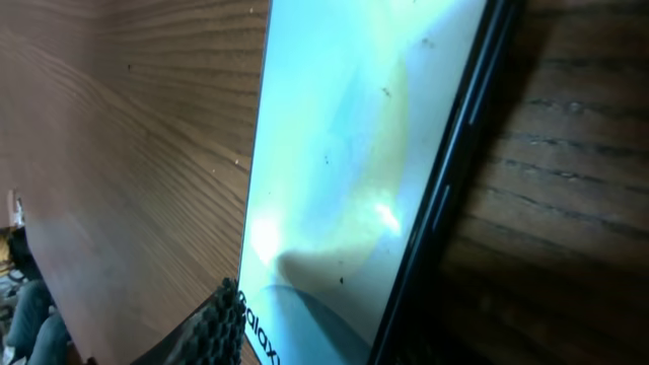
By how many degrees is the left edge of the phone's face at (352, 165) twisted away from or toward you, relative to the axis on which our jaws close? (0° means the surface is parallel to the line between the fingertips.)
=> 43 degrees away
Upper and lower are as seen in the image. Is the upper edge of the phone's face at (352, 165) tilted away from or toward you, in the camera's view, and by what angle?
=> 3 degrees toward
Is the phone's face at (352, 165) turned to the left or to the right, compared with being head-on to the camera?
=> left
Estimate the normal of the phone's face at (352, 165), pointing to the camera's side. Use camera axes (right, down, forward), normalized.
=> [-0.68, 0.08, -0.73]
